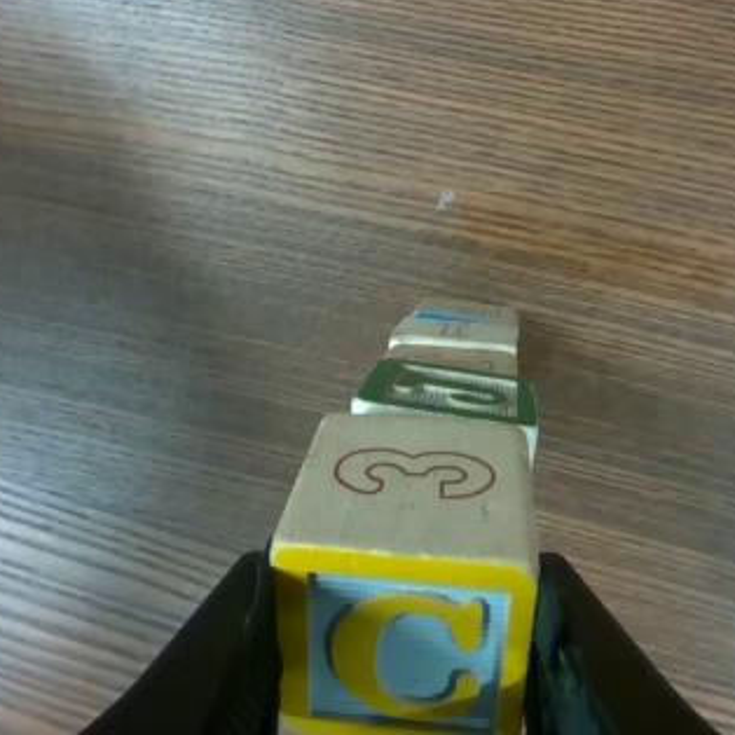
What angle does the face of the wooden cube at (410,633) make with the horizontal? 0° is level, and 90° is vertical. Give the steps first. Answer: Normal (right, down, forward): x=-0.13, y=0.26, z=-0.96
Up: x=-0.19, y=0.24, z=-0.95
Result: 4 degrees.
